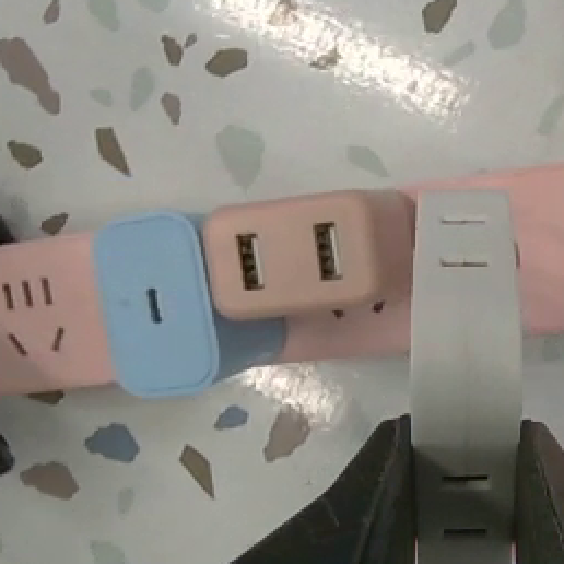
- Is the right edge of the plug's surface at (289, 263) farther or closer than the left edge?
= Closer.
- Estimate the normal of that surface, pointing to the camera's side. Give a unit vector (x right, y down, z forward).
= x=-0.38, y=-0.04, z=-0.92
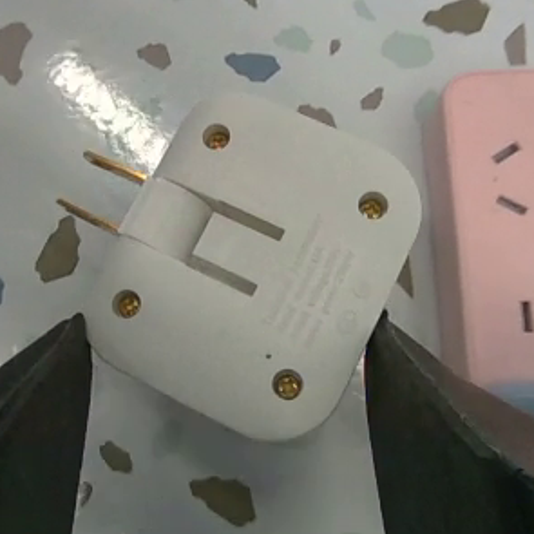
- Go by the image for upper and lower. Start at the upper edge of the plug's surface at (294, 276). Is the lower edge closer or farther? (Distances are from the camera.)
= Closer.
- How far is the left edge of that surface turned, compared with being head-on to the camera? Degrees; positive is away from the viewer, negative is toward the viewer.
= 0
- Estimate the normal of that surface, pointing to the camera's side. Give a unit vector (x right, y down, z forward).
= x=-0.04, y=-0.31, z=-0.95
